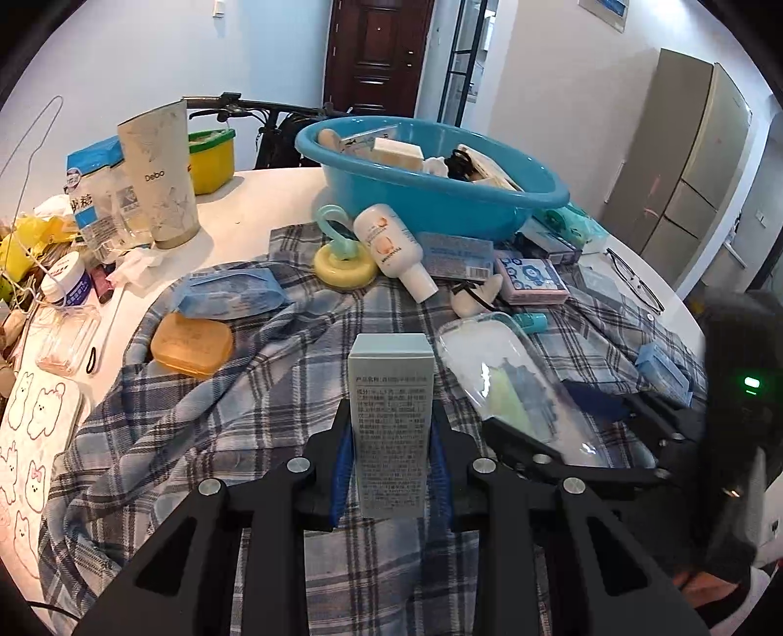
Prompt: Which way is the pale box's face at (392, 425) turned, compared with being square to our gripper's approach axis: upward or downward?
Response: up

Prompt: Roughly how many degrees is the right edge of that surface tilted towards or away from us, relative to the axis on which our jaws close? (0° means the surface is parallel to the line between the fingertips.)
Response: 0°

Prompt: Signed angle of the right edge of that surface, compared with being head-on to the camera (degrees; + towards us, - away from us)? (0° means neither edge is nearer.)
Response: -1

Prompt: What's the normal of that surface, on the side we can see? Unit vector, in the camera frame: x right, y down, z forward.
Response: x=0.01, y=0.05, z=-1.00

